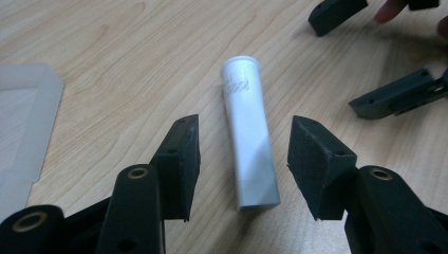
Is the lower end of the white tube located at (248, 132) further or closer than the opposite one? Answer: Closer.
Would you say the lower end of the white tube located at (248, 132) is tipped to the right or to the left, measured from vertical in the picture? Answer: Right.
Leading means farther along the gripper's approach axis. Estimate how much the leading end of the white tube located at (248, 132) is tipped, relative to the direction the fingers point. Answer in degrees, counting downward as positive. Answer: -46
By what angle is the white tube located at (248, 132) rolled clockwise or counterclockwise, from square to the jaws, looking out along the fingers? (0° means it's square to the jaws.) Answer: 7° CCW.
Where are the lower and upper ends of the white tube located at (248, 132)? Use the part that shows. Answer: (260, 209) and (236, 56)
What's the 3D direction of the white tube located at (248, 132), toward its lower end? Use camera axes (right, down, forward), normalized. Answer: x=0.09, y=0.89, z=-0.45
